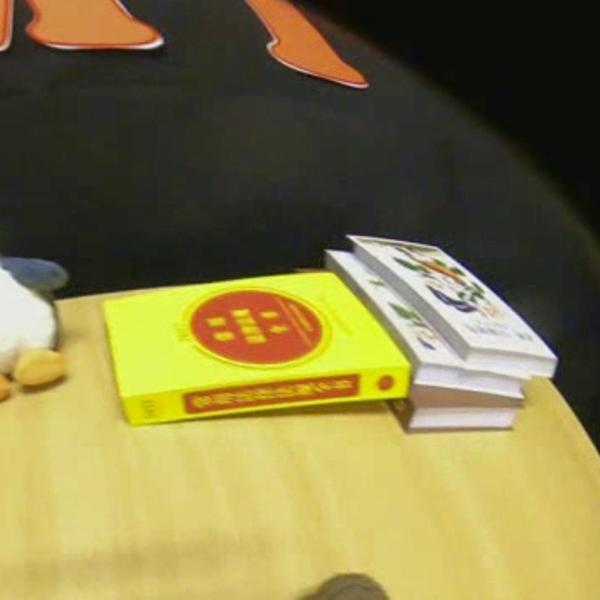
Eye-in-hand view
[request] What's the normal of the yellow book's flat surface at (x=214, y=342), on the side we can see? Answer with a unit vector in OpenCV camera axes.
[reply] x=0.00, y=-0.85, z=-0.53
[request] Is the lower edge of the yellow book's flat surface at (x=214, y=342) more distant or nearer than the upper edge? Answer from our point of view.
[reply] Nearer
